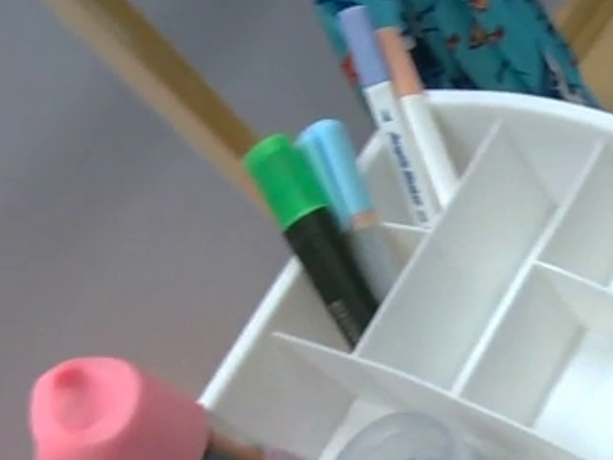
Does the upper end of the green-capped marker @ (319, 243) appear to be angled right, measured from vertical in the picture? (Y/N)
N
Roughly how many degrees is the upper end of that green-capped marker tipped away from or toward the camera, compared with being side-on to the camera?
Away by 12°.
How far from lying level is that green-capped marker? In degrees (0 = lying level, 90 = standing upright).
43°.
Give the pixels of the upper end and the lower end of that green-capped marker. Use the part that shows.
(265, 138) and (368, 338)
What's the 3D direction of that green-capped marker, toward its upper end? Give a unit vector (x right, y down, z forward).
(-0.42, -0.88, 0.23)
